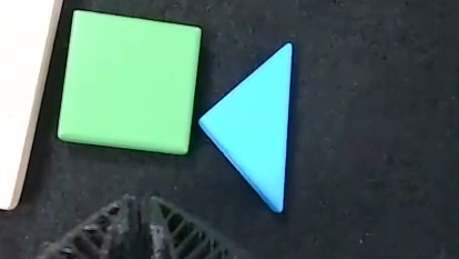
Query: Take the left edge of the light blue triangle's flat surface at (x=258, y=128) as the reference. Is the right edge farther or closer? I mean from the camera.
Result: farther
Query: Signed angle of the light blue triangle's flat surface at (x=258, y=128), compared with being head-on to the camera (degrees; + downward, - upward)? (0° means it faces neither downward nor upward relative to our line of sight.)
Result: -6
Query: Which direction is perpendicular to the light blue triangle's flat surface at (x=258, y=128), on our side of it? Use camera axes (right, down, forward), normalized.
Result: [0.15, -0.09, -0.98]
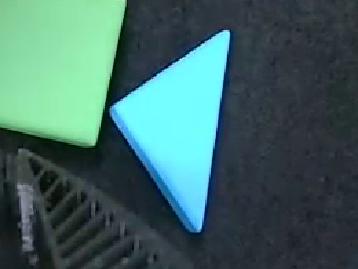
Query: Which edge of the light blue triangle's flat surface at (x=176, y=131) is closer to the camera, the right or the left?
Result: left
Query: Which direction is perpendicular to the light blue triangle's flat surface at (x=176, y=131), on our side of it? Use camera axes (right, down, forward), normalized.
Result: [0.32, -0.07, -0.95]
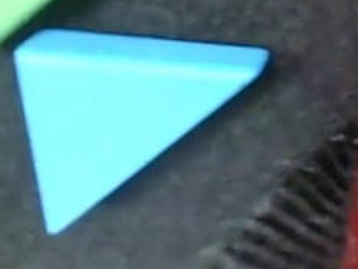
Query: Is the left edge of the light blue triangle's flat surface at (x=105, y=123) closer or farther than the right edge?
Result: farther
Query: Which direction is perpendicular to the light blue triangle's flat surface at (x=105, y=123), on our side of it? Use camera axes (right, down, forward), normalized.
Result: [-0.30, 0.53, -0.79]
